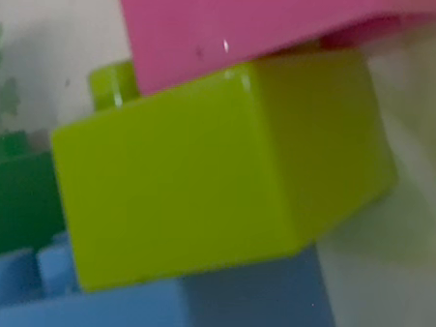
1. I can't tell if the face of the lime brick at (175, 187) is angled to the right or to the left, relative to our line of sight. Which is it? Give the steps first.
Normal (right, down, forward): [-0.53, 0.20, -0.82]
Result: left
